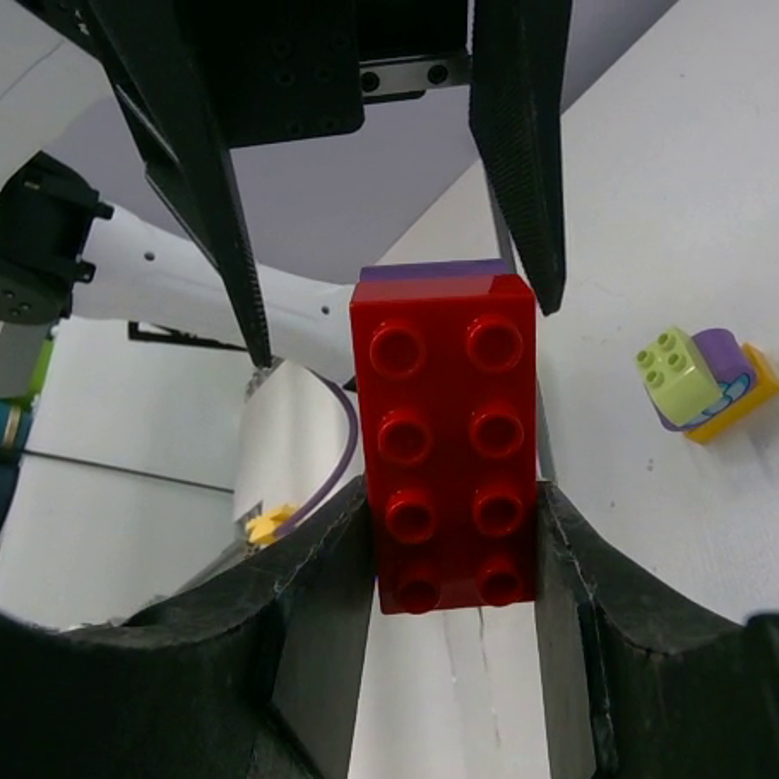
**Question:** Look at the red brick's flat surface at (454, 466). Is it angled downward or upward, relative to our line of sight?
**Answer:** Down

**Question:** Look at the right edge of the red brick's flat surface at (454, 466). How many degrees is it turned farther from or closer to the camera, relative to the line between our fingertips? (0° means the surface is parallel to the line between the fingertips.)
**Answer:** 4 degrees farther

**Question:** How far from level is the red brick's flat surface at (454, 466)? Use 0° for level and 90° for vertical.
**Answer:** 65 degrees

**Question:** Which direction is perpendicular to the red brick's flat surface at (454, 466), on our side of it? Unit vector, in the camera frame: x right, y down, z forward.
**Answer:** [-0.06, 0.32, -0.95]

